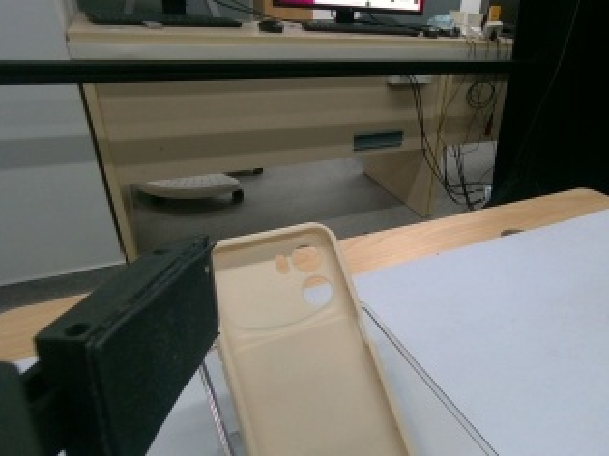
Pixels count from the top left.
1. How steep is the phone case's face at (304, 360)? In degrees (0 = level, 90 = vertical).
37 deg
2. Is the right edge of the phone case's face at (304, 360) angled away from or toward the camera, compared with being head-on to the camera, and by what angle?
away by 12 deg
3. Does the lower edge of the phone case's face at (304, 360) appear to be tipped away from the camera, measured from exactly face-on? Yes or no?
no
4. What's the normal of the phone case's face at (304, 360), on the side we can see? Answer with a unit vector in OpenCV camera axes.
(0.20, -0.43, -0.88)
